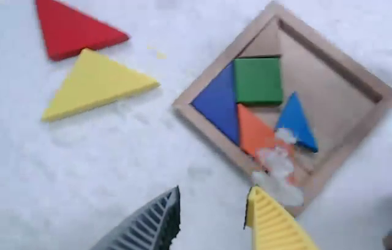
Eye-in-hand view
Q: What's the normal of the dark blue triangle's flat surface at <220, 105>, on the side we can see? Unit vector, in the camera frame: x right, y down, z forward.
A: [0.04, -0.16, -0.99]
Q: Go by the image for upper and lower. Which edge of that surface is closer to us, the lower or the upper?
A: lower
